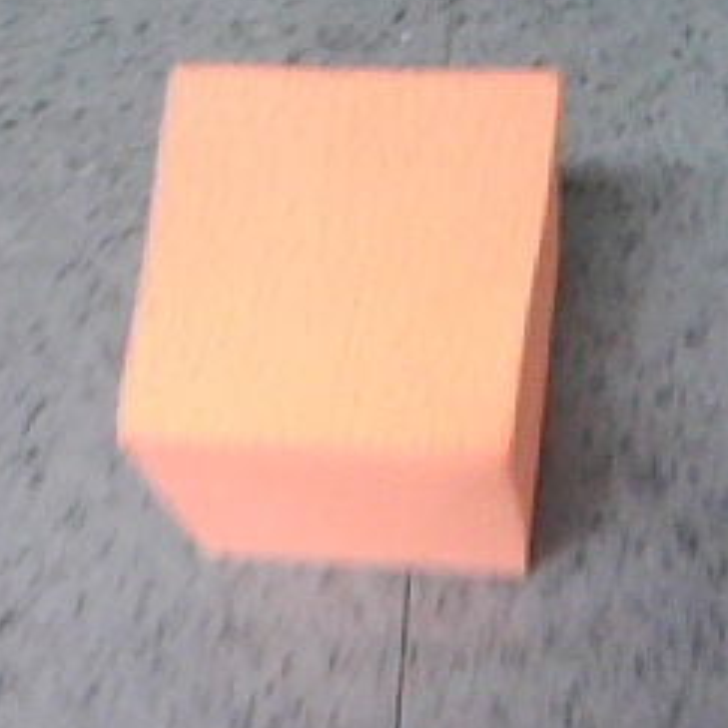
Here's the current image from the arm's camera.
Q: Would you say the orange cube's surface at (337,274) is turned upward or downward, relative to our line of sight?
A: upward
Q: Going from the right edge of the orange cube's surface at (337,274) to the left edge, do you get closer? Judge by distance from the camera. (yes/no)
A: no
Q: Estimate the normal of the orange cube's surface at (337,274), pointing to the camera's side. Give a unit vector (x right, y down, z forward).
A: [-0.12, -0.42, -0.90]
